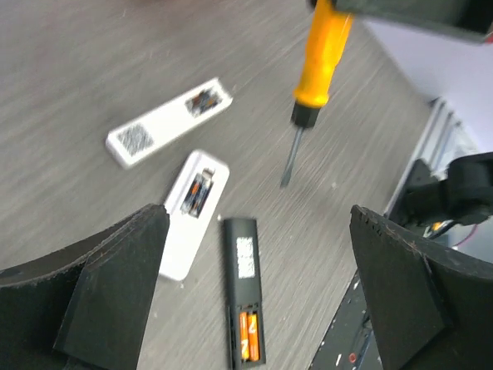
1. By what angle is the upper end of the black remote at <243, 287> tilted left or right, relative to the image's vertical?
Left by 5 degrees
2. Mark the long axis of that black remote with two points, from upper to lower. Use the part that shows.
<236, 216> and <250, 368>
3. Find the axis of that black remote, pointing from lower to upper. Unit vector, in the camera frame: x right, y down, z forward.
[-0.10, -0.97, 0.21]
